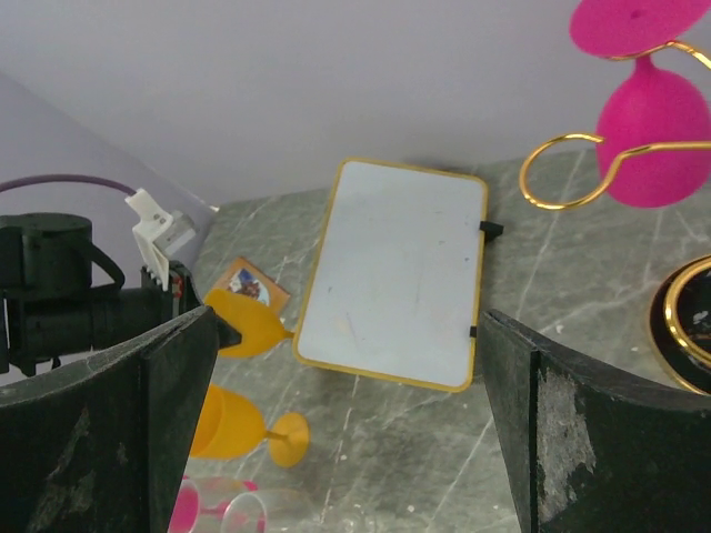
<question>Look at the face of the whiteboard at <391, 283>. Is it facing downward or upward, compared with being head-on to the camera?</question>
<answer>Upward</answer>
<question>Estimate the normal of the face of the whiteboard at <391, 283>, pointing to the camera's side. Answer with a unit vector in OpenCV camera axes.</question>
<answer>x=0.00, y=-0.41, z=-0.91</answer>
